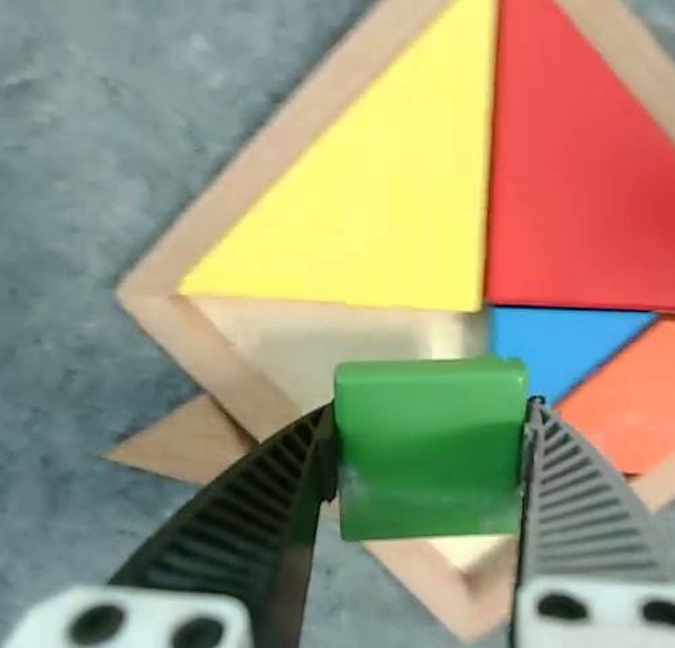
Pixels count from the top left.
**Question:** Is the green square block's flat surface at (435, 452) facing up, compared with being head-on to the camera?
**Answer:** No.

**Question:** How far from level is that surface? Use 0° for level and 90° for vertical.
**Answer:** 5 degrees.

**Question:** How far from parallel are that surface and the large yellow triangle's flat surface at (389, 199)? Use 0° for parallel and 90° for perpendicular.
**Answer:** 6 degrees.

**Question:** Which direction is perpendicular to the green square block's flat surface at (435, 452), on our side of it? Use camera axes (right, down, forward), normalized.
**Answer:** [-0.14, 0.29, -0.95]

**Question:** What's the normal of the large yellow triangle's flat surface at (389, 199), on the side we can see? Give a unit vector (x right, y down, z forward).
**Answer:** [-0.22, 0.24, -0.95]

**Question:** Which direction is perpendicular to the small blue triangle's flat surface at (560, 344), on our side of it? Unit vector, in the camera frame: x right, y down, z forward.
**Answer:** [-0.21, 0.26, -0.94]

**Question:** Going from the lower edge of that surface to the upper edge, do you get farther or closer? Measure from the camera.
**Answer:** Closer.

